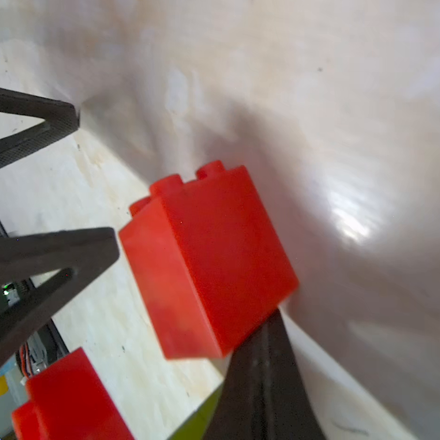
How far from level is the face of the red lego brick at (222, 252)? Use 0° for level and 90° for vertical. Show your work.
Normal (right, down, forward): [0.45, -0.26, -0.85]
Up: [-0.73, 0.34, -0.59]
Result: 85 degrees
